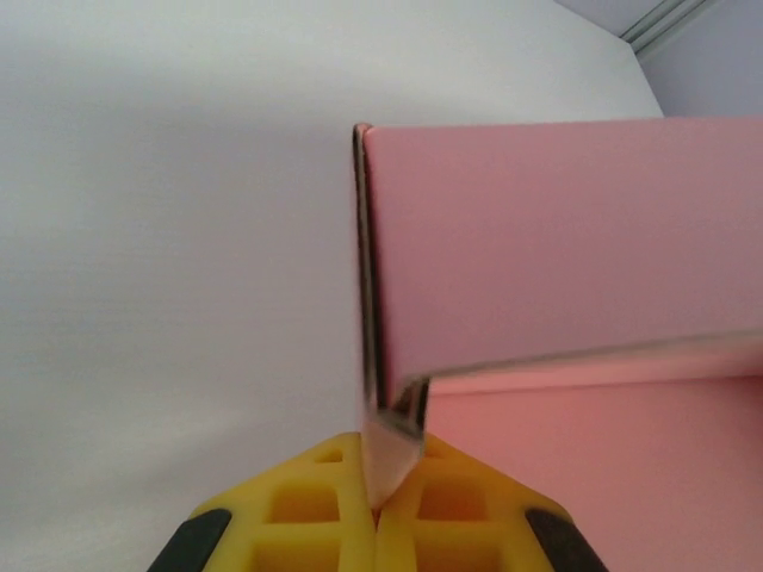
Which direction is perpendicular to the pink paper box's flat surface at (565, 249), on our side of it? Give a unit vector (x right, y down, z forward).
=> x=0.06, y=-0.56, z=-0.83
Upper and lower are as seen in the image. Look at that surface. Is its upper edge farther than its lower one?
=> Yes.
